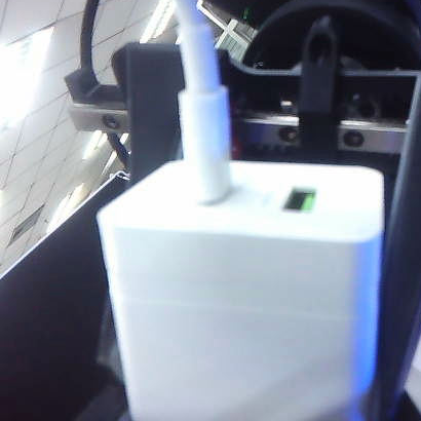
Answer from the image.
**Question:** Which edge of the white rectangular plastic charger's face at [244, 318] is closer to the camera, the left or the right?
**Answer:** The right edge

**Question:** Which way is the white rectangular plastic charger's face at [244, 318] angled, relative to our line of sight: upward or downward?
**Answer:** Downward

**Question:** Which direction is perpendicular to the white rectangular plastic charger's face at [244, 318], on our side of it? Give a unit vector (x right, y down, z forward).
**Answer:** [-0.32, 0.44, -0.84]

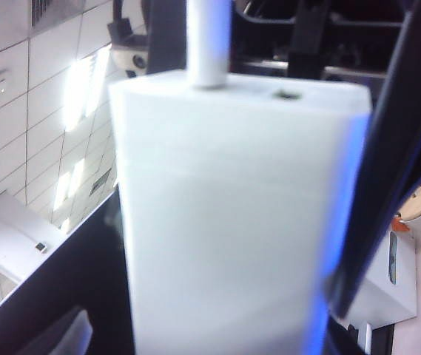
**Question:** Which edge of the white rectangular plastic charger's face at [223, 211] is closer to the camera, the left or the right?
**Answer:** The right edge

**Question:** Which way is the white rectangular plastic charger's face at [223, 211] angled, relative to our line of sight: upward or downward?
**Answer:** Downward

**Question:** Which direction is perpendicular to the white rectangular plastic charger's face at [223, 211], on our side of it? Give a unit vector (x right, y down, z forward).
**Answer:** [-0.30, 0.37, -0.88]

